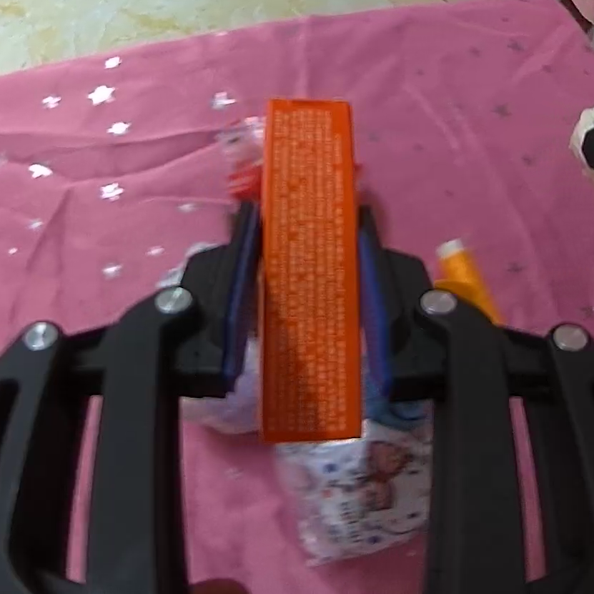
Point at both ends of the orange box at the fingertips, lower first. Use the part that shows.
<306, 444> and <312, 99>

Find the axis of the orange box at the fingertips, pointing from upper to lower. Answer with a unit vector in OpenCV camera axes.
x=-0.02, y=1.00, z=-0.04

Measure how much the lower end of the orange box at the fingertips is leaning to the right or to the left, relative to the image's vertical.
left by 1°

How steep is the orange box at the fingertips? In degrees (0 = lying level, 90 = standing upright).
11°

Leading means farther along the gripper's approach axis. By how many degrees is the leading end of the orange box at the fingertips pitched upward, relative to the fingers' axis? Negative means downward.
49

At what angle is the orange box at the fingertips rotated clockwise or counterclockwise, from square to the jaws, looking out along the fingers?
CW by 2°

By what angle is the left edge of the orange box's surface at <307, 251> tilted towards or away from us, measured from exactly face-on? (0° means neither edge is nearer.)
towards by 2°

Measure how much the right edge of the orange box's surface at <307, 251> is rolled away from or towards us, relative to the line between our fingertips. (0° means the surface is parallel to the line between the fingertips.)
away by 1°

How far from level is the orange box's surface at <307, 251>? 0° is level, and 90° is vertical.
10°

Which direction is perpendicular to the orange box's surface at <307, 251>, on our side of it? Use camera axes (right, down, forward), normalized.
x=0.02, y=-0.05, z=-1.00

